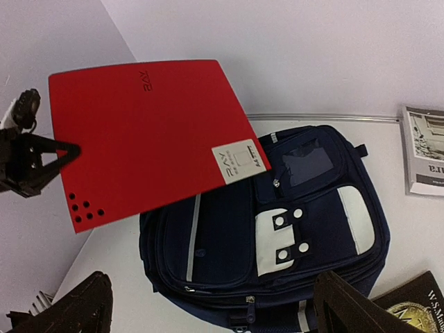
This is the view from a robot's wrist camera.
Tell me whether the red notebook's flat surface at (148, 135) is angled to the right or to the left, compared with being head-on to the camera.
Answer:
Right.
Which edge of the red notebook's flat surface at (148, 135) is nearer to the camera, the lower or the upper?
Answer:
Lower.
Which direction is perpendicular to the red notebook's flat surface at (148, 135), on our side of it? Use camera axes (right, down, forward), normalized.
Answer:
x=0.41, y=-0.36, z=-0.84
